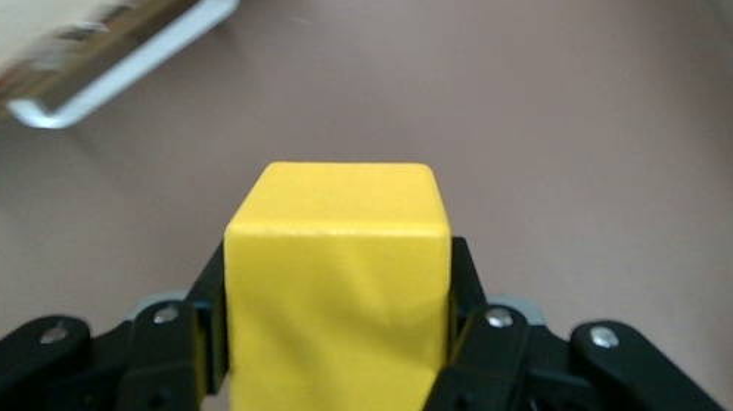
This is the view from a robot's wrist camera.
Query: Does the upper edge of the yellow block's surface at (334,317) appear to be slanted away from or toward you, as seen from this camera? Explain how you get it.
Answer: Normal (right, down, forward): (-0.02, 0.29, -0.96)
Result: toward me
